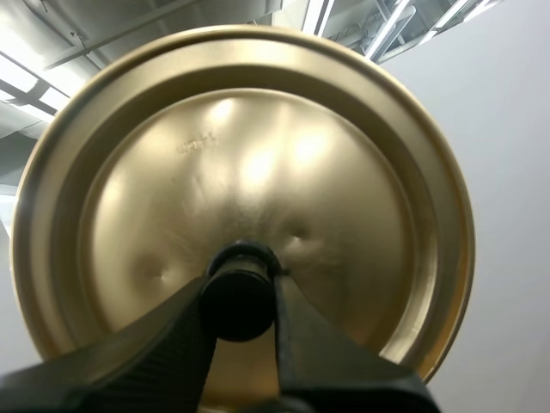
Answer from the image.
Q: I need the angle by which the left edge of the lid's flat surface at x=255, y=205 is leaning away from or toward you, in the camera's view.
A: away by 3°
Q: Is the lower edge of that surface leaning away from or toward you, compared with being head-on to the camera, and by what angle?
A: away by 3°
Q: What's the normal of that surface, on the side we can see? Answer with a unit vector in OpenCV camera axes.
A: x=0.00, y=0.05, z=-1.00
